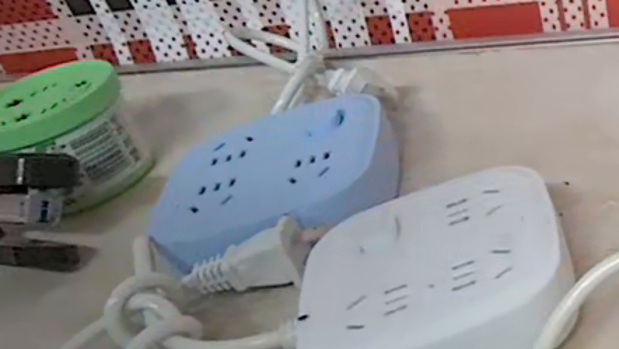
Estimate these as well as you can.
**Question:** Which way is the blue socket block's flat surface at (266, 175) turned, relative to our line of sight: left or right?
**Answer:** Left

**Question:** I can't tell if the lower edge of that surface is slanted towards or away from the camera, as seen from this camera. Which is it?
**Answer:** Towards

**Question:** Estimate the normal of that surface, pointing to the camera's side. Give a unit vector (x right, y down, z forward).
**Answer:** (-0.39, -0.79, -0.47)

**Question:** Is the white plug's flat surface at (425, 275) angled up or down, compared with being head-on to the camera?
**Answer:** Up

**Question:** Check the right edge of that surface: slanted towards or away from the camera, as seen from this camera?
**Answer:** Towards

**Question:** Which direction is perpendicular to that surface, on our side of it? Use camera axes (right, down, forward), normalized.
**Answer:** (-0.39, -0.81, -0.44)

